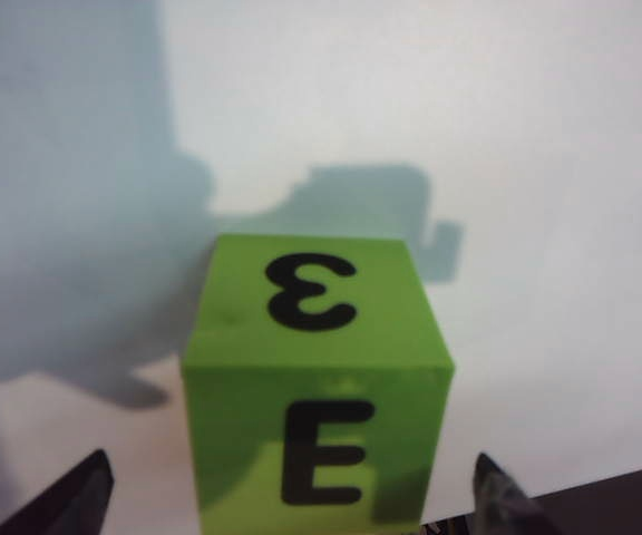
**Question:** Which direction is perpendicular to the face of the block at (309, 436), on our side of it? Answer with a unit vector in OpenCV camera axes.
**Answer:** [0.06, 0.47, -0.88]

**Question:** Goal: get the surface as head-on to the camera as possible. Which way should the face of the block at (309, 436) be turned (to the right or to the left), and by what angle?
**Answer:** Turn it 4 deg left

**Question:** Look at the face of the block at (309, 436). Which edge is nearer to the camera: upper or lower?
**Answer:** Upper

